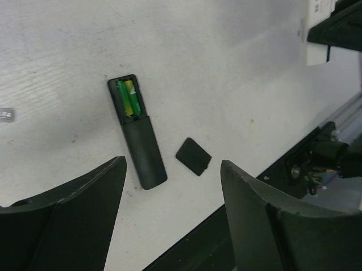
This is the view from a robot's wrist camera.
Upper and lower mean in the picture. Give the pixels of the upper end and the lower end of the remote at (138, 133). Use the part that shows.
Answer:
(122, 76) and (154, 187)
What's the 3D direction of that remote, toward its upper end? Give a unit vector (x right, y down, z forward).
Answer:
(-0.23, -0.94, -0.25)
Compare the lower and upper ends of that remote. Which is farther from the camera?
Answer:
The lower end
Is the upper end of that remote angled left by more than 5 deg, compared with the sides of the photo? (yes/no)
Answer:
Yes
